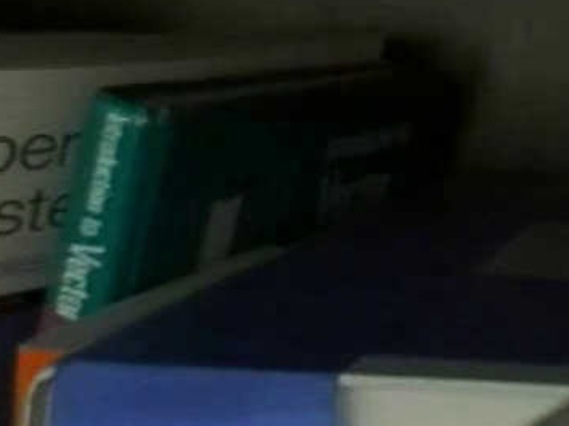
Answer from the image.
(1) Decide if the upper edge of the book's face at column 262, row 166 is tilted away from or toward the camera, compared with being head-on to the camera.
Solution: toward the camera
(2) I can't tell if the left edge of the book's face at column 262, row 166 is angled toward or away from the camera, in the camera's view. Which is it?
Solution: toward the camera
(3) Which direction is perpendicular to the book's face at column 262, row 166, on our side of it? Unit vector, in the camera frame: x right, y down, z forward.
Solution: (0.83, 0.19, -0.53)
